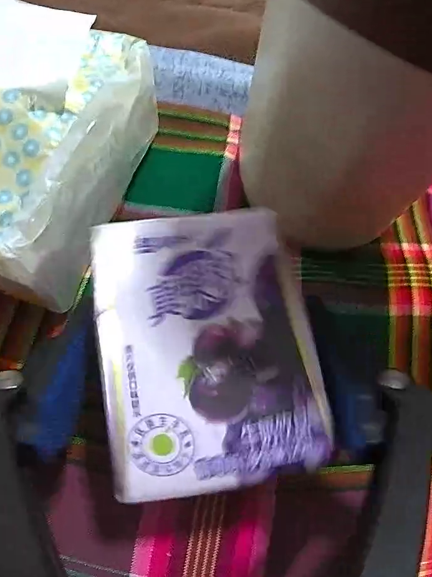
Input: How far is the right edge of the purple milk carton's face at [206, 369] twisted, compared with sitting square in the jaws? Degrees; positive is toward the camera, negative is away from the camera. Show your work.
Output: Normal (right, down, forward): (0.07, -0.34, -0.94)
Line between the fingertips: (1.00, 0.00, 0.05)
Result: -1
